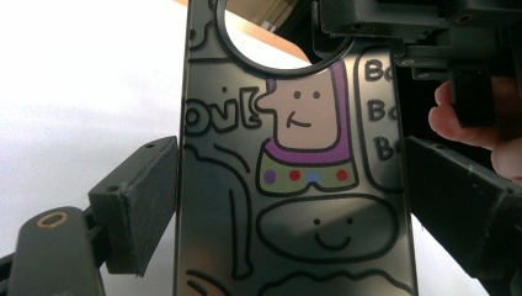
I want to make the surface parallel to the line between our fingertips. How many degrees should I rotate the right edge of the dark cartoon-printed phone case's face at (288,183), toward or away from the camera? turn it away from the camera by 2°
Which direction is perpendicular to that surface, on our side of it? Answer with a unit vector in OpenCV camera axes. (-0.03, -0.20, -0.98)
